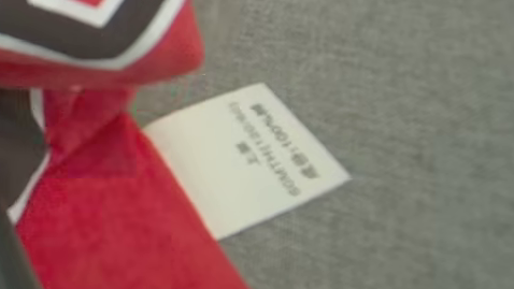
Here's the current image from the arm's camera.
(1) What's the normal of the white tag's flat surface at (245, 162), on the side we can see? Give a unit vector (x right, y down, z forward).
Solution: x=0.35, y=-0.46, z=-0.82
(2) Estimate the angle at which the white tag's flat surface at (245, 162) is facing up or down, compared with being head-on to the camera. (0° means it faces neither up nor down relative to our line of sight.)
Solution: 27 degrees up
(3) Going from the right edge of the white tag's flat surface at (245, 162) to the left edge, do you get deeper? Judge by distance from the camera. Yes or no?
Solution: No
